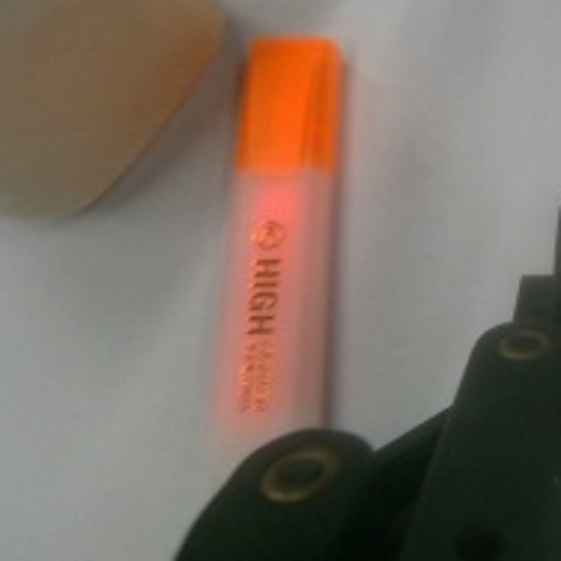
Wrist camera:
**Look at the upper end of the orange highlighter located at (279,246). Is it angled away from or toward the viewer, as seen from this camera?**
away from the viewer

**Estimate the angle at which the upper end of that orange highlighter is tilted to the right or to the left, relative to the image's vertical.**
to the right by 5 degrees

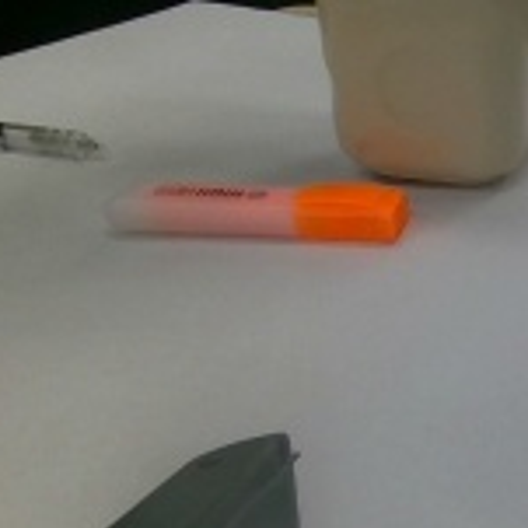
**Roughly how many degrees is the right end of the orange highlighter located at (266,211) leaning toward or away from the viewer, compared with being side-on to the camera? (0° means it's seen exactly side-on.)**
toward the viewer by 27 degrees

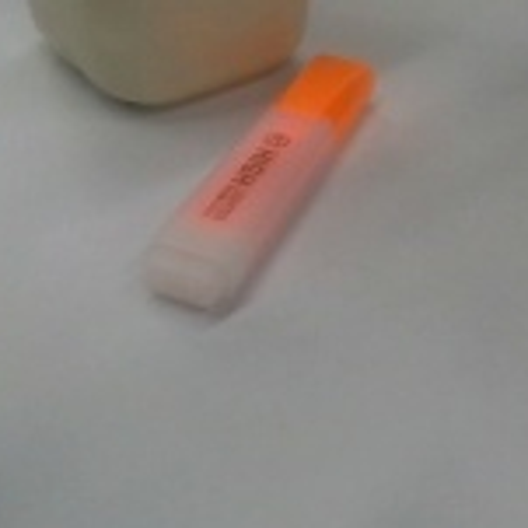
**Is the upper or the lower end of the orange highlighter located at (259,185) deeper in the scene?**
the upper end

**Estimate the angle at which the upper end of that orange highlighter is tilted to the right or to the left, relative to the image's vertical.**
to the right by 37 degrees

